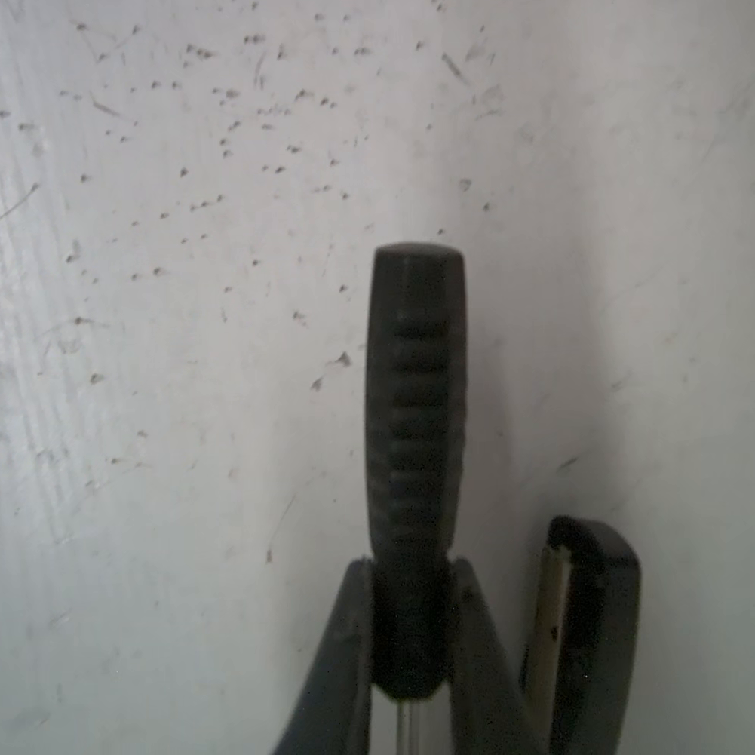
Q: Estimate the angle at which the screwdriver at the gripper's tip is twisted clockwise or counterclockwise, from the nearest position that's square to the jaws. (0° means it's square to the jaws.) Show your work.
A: Ends: upper (419, 244); lower (406, 754)
Axis, lower to upper (right, down, forward): (0.01, -0.94, -0.34)
Fingers: (0.04, -0.58, 0.81)
Result: Clockwise by 1 degree.
